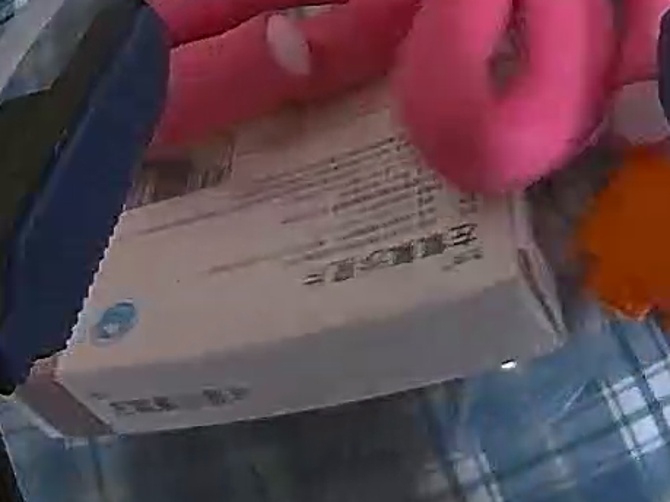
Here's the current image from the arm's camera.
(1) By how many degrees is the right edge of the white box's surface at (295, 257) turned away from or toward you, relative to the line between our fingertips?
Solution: toward by 25 degrees
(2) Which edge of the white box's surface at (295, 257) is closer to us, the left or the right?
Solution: right
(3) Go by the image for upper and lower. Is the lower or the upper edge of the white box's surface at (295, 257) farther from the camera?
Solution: upper
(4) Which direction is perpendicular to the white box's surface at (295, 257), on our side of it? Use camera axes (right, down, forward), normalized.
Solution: (-0.48, -0.49, -0.73)
